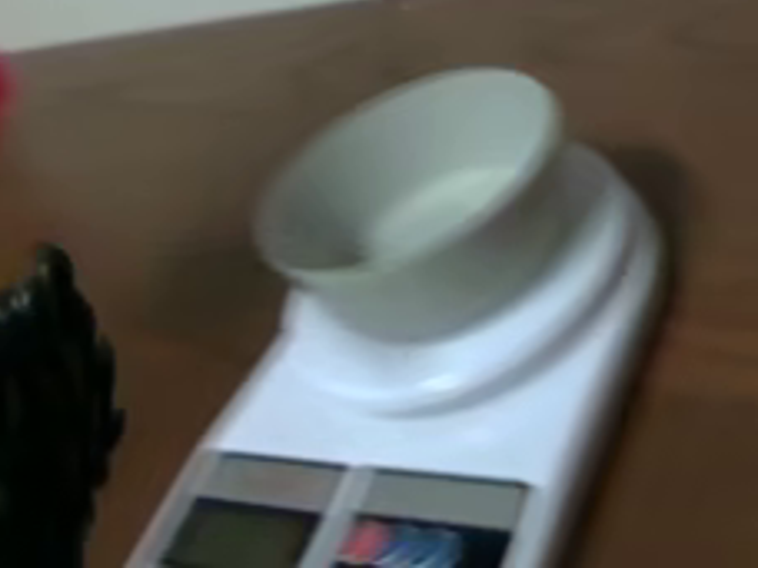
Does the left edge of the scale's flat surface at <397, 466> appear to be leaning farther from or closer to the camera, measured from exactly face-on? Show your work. Normal (right, down, forward): x=-0.48, y=-0.65, z=-0.59
Result: Farther
